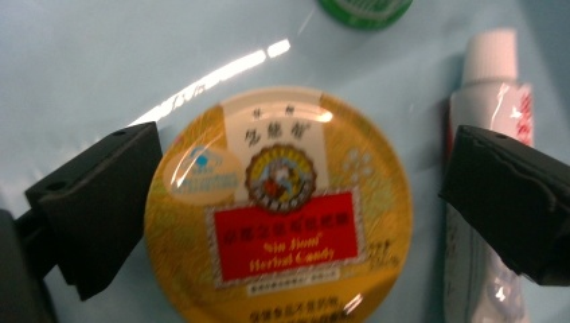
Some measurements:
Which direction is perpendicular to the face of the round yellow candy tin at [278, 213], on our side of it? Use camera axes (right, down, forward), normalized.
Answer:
[0.11, 0.00, -0.99]
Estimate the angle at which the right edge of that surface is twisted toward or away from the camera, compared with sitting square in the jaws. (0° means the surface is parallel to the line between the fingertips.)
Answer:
7° away
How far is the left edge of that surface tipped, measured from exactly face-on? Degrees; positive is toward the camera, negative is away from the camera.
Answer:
5
